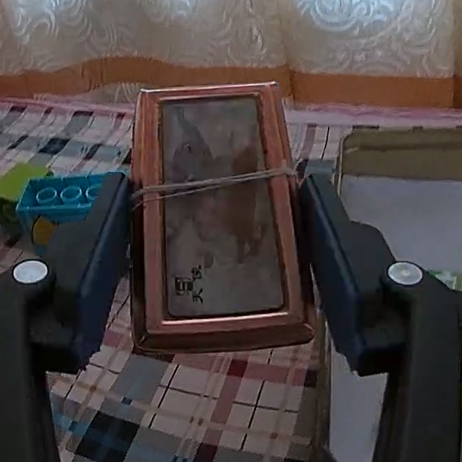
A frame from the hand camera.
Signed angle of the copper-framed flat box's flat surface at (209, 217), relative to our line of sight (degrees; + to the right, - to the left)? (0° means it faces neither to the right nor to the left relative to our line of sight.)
-3
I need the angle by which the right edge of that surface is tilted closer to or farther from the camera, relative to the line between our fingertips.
closer by 3 deg
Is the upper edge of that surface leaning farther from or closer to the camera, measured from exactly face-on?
farther
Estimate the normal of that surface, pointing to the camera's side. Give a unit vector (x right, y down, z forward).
(-0.01, -0.36, -0.93)
